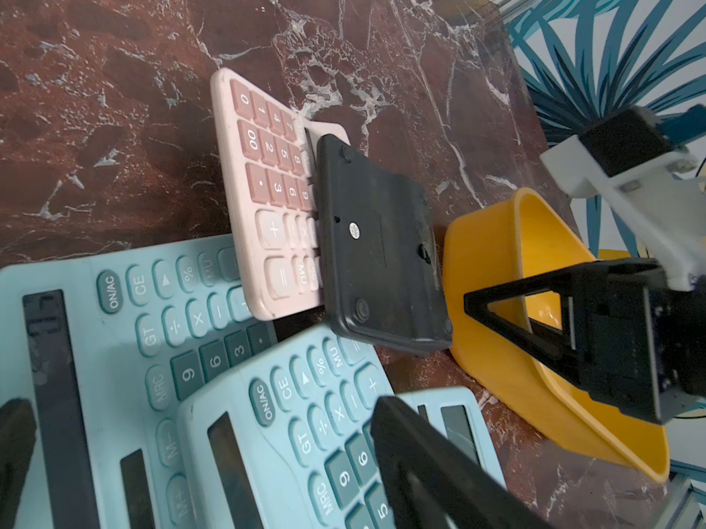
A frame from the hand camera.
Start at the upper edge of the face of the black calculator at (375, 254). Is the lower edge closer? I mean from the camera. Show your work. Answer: Normal (right, down, forward): [0.79, -0.21, -0.57]
Result: yes
